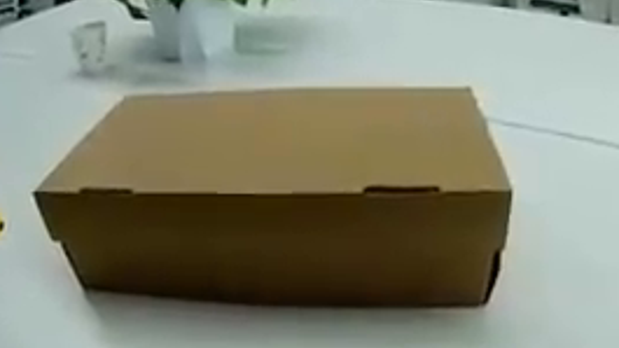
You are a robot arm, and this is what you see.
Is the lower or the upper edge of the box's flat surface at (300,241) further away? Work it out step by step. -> Normal (right, down, forward): x=-0.12, y=0.54, z=-0.83
Result: The lower edge.
